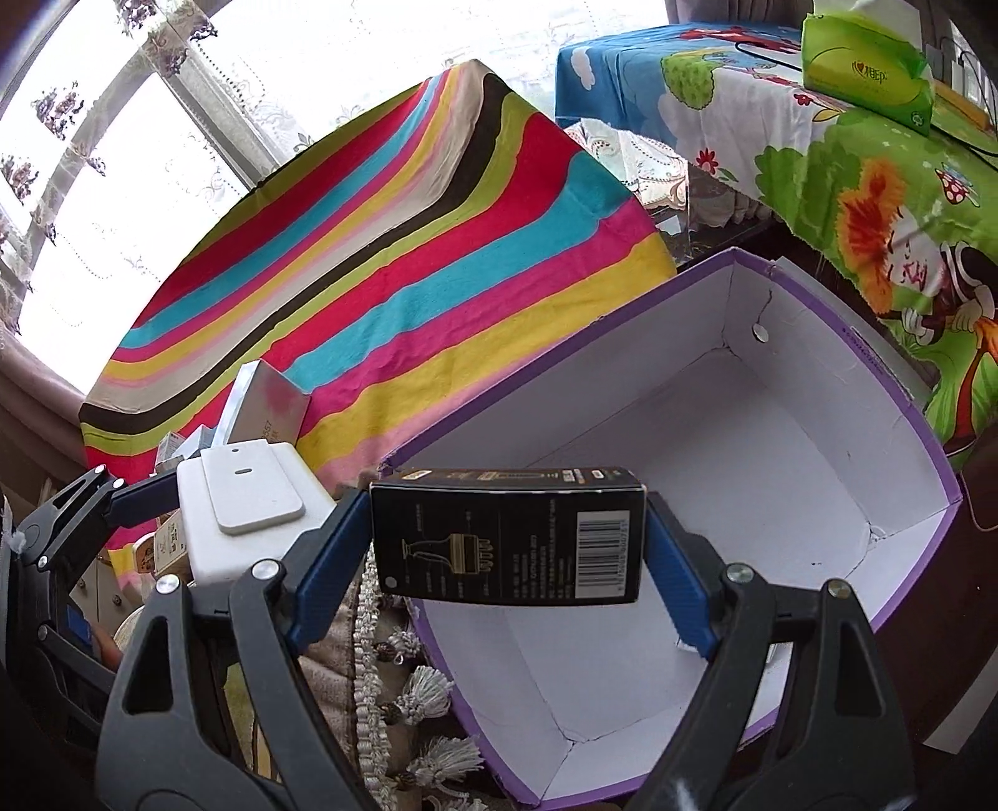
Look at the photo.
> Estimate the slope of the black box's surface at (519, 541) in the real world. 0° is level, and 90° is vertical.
29 degrees
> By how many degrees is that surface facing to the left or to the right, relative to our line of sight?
8 degrees to the left
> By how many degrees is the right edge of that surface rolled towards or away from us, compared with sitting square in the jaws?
9 degrees towards us
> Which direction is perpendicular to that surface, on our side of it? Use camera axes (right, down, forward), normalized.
(-0.18, -0.03, -0.98)
